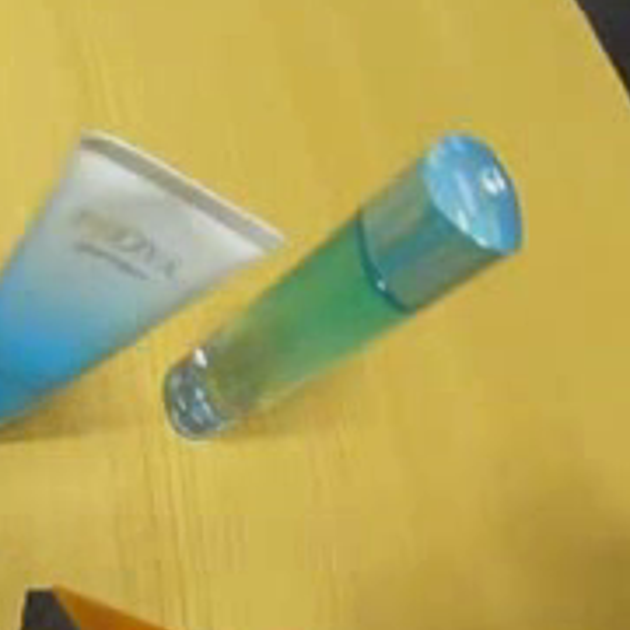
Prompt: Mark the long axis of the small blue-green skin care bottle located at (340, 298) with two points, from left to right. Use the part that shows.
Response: (167, 418) and (504, 169)

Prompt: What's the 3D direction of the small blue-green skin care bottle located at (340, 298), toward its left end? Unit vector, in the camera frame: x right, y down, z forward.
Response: (-0.62, 0.49, 0.62)

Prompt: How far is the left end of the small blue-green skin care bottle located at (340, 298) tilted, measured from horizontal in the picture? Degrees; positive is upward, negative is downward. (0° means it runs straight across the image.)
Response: -36

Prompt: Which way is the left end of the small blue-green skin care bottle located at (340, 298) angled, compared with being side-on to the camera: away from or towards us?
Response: away

